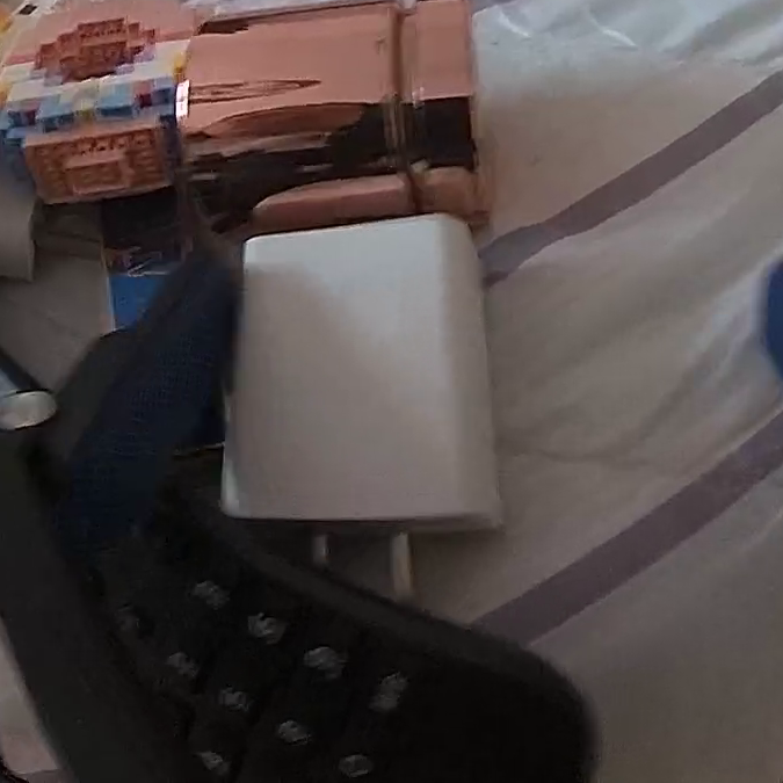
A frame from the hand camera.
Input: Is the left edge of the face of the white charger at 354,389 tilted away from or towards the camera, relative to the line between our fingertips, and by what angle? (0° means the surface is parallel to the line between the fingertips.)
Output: Away by 4 degrees
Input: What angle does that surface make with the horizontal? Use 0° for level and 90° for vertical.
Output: 2 degrees
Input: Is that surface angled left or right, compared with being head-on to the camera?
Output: Left
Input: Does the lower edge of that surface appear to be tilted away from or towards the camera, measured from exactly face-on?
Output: Towards
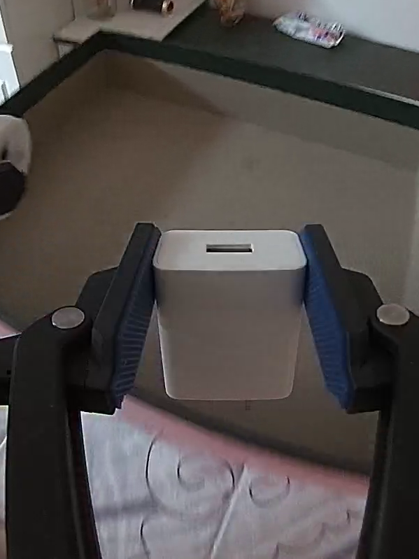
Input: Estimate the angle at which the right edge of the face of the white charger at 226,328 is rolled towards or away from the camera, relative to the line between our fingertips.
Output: Away by 1 degree
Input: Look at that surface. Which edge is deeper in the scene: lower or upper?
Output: Lower
